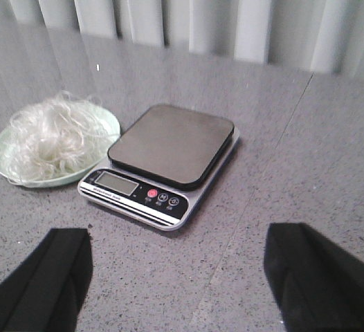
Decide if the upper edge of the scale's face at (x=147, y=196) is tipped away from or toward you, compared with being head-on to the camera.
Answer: away
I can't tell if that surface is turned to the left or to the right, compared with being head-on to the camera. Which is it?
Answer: left
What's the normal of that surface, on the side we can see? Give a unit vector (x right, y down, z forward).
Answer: x=-0.08, y=-0.67, z=-0.74
